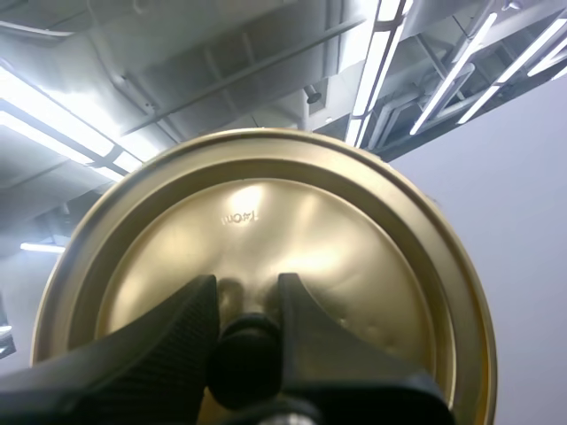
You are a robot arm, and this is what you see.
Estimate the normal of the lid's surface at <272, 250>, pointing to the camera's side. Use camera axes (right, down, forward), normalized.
[-0.05, -0.13, -0.99]
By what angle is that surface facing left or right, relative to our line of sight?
left by 5°
